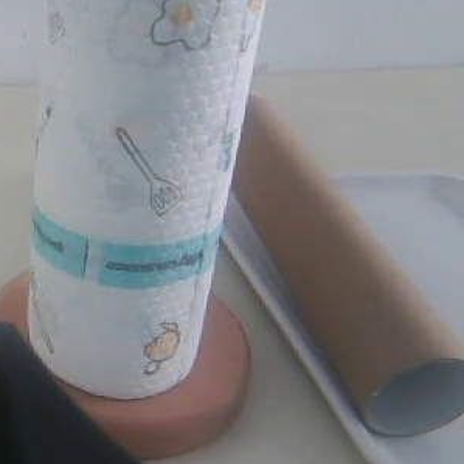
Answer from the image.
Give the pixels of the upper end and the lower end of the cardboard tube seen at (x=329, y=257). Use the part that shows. (x=233, y=107) and (x=437, y=427)
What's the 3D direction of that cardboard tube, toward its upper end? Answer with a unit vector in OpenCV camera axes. x=-0.30, y=-0.64, z=0.71
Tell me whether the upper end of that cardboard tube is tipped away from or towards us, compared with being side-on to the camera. Away
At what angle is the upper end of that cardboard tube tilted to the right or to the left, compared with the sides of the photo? Left by 32 degrees
